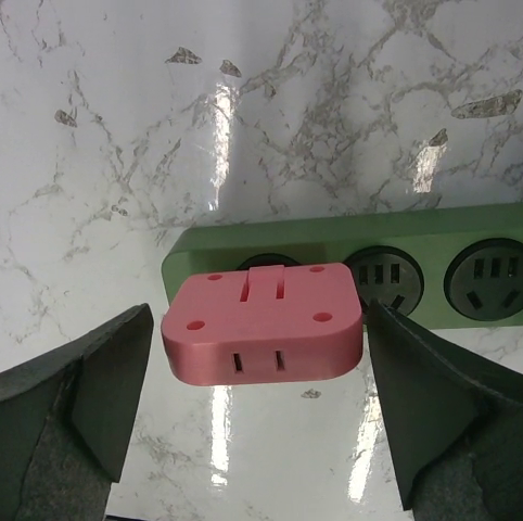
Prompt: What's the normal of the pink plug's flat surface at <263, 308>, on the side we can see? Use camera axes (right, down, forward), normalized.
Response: x=-0.12, y=-0.91, z=-0.40

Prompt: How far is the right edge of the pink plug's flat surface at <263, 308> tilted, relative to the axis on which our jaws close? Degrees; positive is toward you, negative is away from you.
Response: 6

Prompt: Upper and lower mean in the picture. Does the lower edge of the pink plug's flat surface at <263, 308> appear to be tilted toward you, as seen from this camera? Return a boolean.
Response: true

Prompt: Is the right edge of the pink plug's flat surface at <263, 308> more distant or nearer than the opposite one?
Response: nearer

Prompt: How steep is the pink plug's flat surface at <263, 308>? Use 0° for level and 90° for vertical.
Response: 90 deg

